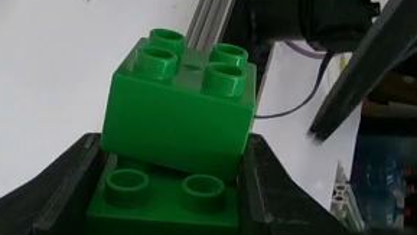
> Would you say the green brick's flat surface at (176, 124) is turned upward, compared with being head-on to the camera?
nope
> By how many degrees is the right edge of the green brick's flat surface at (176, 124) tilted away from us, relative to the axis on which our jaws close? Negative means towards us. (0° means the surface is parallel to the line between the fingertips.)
-5
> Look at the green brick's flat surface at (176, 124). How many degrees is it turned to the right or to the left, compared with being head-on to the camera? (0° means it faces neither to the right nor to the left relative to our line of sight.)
left by 6°
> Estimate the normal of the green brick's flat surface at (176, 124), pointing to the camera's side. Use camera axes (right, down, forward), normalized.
[-0.04, 0.33, -0.94]
